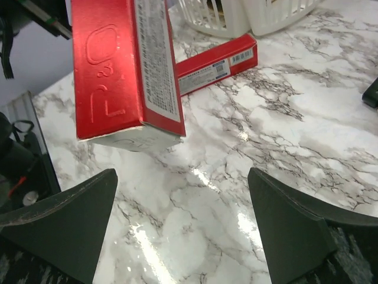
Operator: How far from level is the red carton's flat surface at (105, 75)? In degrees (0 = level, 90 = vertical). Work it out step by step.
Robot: Normal (right, down, forward): (-0.32, -0.17, -0.93)
Up: (-0.28, -0.56, -0.78)
Result: 24 degrees
